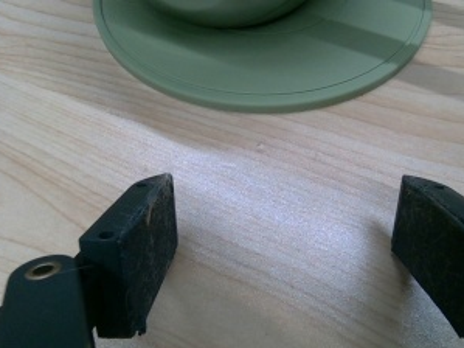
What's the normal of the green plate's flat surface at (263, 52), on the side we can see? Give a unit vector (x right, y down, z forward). (-0.06, -0.49, -0.87)
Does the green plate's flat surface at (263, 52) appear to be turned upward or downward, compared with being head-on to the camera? upward
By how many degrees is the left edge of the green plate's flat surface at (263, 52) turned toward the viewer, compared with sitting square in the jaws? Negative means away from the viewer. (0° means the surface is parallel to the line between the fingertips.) 0
